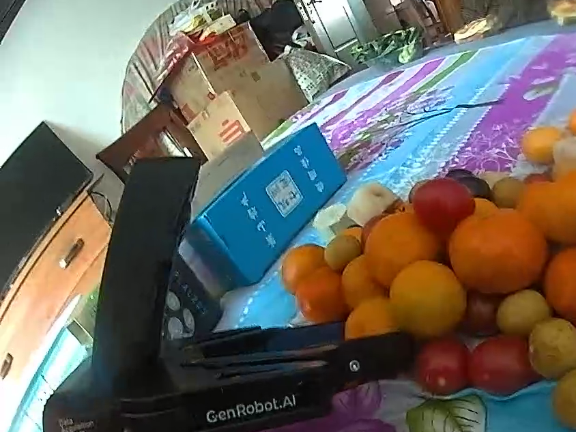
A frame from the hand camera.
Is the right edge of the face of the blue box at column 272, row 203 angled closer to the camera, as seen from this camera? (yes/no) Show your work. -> Normal (right, down, forward): [0.58, -0.22, -0.79]
Result: no
